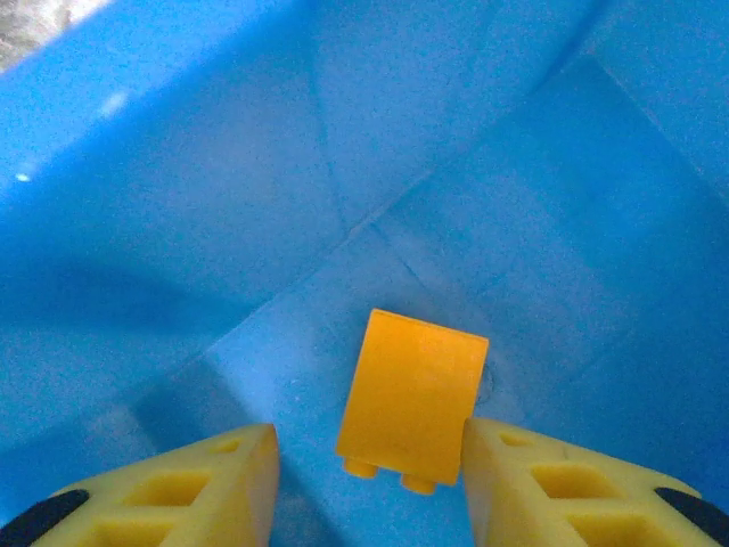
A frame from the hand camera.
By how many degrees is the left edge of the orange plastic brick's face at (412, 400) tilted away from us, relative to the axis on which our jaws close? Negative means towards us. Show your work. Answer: Normal (right, down, forward): x=-0.03, y=-0.12, z=-0.99
Line between the fingertips: x=1.00, y=-0.02, z=-0.01
Result: 1
